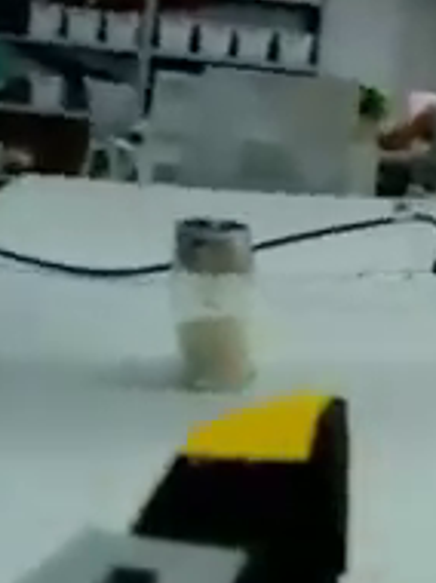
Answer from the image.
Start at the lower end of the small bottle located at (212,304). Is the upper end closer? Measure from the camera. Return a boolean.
True
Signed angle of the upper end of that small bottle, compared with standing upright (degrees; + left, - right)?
0
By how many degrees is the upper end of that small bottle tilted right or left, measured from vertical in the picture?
1 deg left.
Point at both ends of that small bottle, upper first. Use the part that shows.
(213,219) and (215,388)
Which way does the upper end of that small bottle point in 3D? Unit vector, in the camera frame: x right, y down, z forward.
[0.02, -0.95, -0.32]
